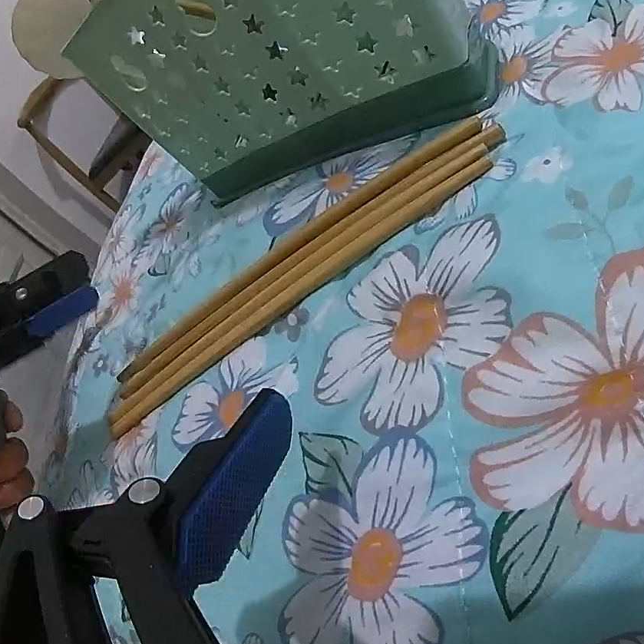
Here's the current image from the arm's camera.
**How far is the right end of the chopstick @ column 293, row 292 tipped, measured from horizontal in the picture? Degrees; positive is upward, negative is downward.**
36

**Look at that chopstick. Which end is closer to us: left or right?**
the right end

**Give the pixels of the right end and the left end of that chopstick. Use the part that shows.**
column 490, row 159 and column 109, row 433

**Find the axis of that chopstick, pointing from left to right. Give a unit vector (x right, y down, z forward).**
x=0.76, y=-0.51, z=-0.40

